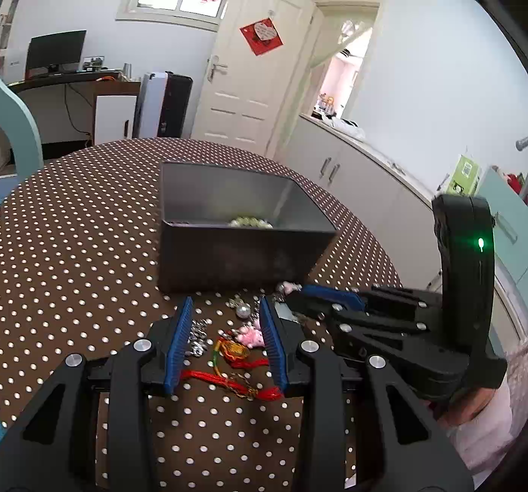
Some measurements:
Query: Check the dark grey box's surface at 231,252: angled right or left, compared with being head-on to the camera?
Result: right
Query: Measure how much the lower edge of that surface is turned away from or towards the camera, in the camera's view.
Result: away from the camera by 48 degrees
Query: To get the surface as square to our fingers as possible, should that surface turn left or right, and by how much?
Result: turn it left by 16 degrees
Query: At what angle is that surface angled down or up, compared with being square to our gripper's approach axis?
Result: down by 30 degrees
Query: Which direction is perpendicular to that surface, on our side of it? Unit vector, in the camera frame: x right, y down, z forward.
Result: (0.35, 0.69, -0.63)
